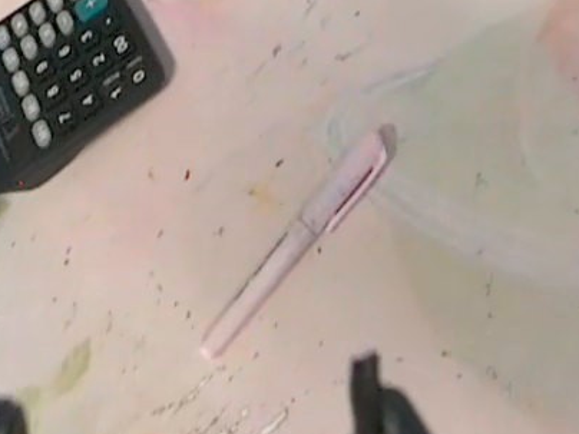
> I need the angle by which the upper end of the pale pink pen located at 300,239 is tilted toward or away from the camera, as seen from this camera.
0°
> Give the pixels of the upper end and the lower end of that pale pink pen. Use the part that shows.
394,129 and 202,354
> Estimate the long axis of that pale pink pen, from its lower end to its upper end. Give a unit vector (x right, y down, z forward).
x=0.69, y=-0.72, z=0.01
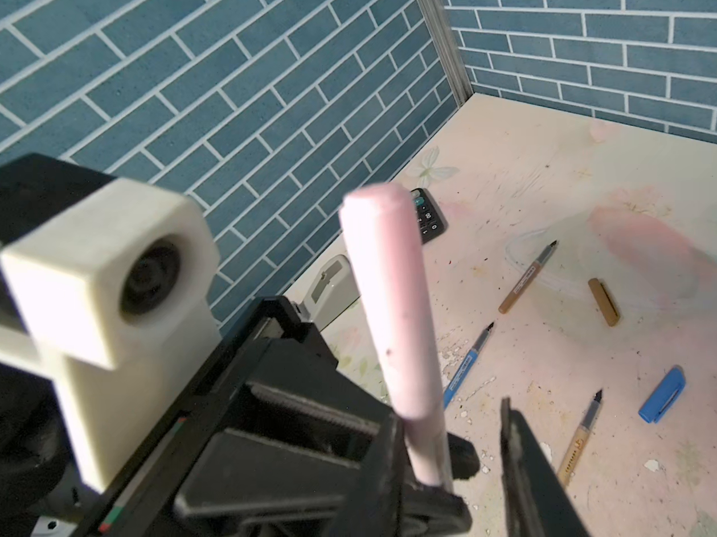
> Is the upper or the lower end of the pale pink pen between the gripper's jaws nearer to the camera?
The upper end
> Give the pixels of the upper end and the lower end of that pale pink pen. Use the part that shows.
369,185 and 439,493
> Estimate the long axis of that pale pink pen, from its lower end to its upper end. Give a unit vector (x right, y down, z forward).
x=-0.23, y=-0.76, z=-0.61
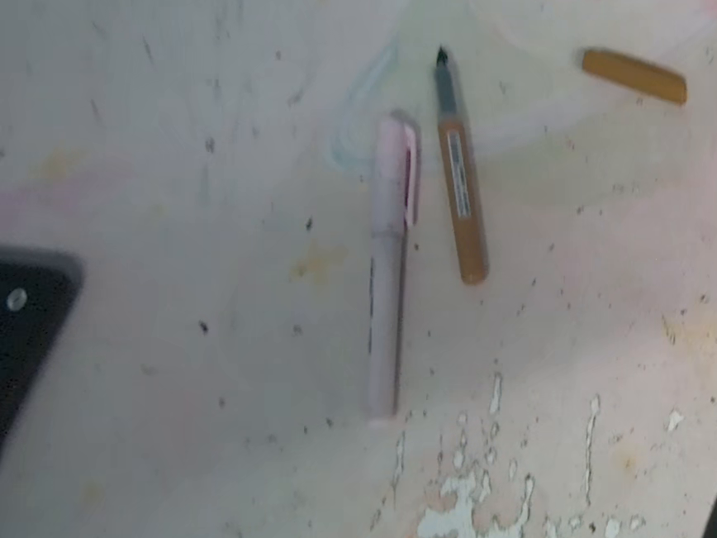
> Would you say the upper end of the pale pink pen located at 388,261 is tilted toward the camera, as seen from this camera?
Nope
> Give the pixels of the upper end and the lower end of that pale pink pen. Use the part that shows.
398,113 and 379,419
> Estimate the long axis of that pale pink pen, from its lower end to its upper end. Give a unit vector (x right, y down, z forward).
x=0.03, y=-0.99, z=0.14
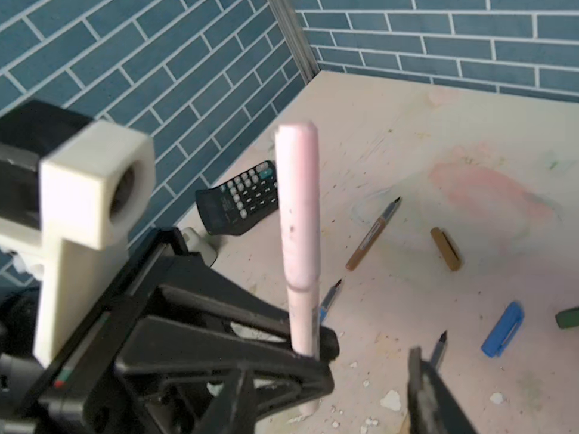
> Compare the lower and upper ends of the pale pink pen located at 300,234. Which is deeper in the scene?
The lower end
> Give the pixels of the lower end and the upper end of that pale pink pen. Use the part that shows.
305,358 and 296,122
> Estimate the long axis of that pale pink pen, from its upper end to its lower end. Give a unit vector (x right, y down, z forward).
x=0.05, y=0.79, z=0.61
